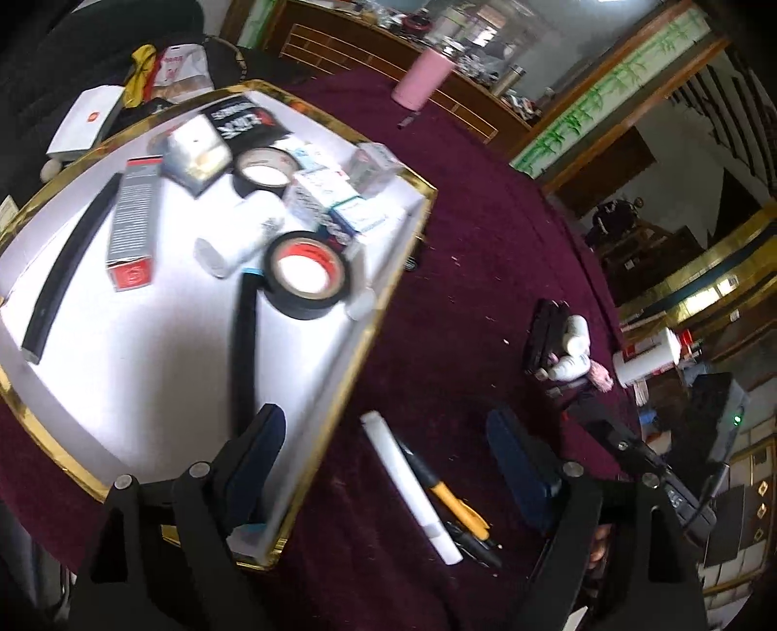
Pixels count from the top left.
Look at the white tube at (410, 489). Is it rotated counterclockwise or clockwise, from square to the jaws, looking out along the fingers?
Counterclockwise
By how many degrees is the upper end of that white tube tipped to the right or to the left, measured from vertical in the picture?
30 deg to the left
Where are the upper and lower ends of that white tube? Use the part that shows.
(367, 412) and (455, 563)
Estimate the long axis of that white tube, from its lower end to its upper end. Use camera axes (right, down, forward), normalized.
[-0.46, -0.87, 0.19]
